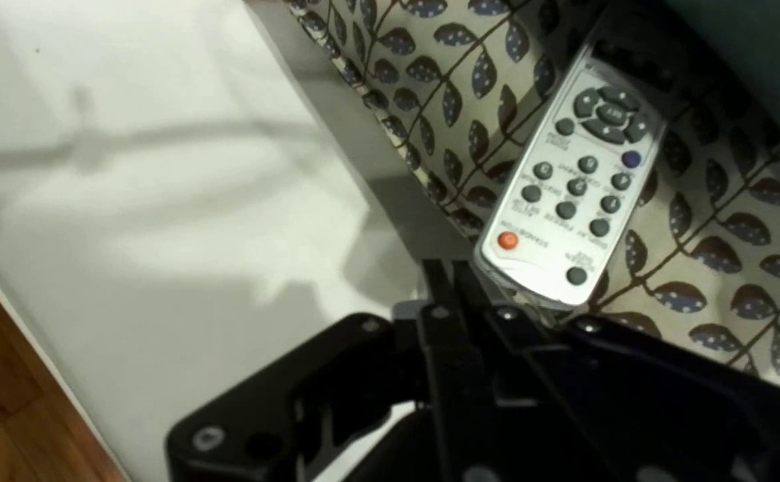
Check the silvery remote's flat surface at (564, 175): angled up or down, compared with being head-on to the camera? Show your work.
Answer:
Normal (right, down, forward): x=0.05, y=-0.23, z=-0.97
Result: Up
